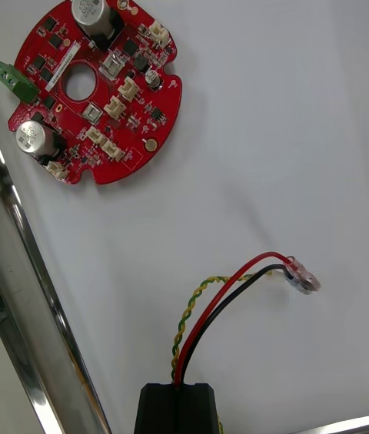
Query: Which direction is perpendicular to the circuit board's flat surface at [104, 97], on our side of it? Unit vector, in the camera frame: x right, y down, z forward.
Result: x=-0.14, y=0.01, z=-0.99
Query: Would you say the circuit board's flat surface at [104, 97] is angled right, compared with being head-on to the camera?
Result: no
